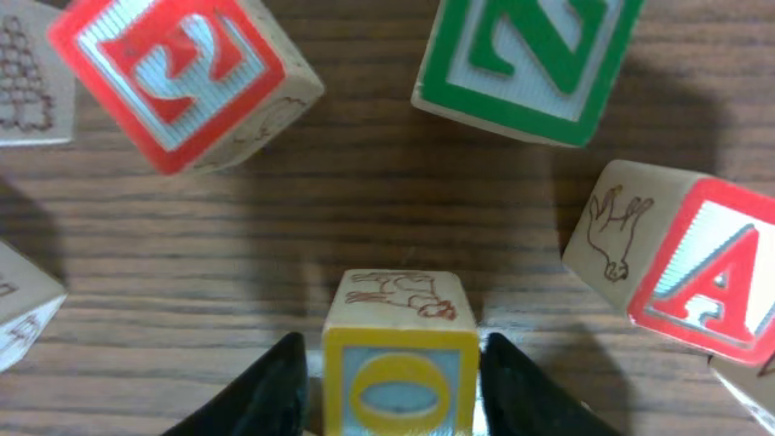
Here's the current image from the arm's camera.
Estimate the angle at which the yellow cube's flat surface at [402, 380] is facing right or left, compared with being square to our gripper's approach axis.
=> 1° left
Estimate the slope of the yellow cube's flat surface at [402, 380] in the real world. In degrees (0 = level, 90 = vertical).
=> 4°
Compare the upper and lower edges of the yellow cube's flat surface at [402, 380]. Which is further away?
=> lower
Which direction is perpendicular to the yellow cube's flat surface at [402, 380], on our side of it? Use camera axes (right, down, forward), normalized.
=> [-0.02, 0.16, -0.99]
